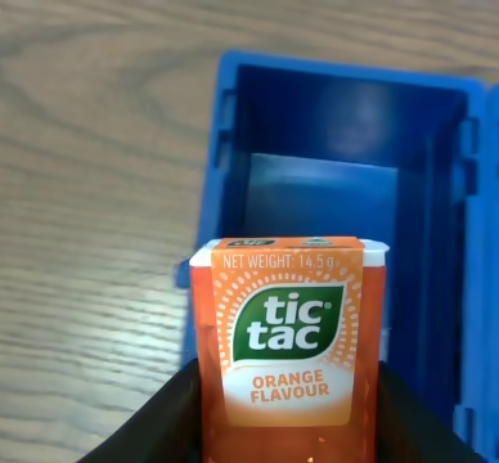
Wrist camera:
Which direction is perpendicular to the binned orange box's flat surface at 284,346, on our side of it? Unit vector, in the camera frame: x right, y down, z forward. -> [-0.09, 0.12, -0.99]
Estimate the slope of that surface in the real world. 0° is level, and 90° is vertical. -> 19°
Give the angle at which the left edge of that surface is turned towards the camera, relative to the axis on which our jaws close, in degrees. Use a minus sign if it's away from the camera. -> 3
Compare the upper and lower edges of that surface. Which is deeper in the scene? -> the lower edge
